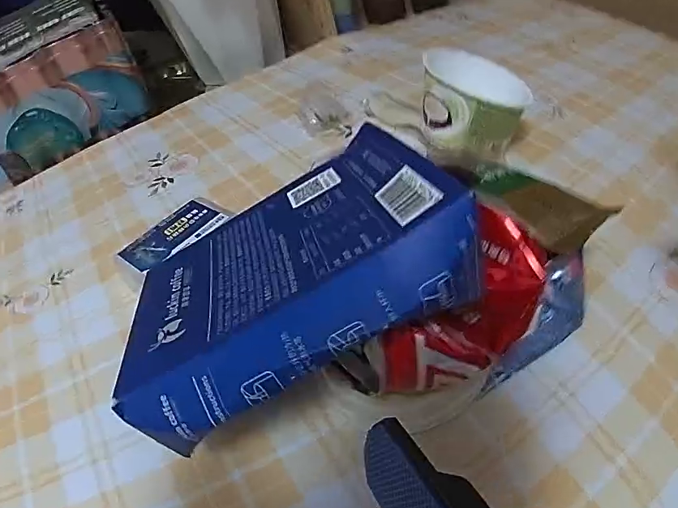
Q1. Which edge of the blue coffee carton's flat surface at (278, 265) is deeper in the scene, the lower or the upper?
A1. Upper

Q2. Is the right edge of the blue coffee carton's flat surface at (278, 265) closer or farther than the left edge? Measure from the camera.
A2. Closer

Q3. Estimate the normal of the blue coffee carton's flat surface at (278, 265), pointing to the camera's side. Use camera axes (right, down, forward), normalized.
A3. (-0.46, -0.75, -0.48)

